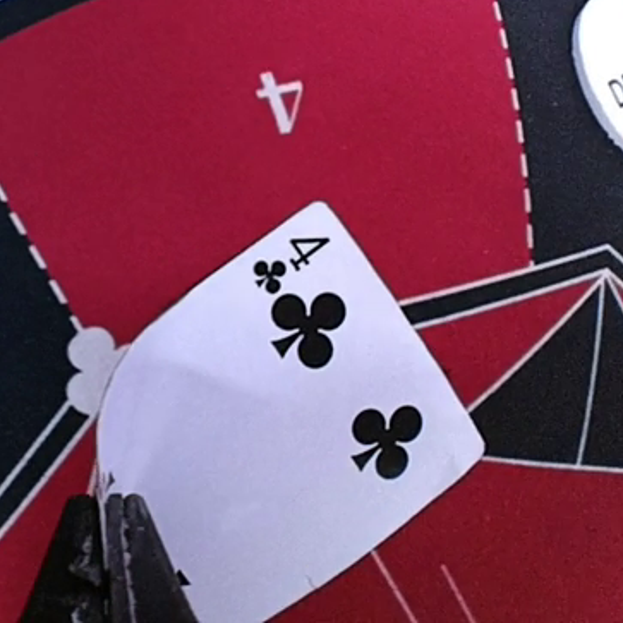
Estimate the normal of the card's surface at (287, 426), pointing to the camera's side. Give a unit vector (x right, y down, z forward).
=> [0.23, -0.06, -0.97]
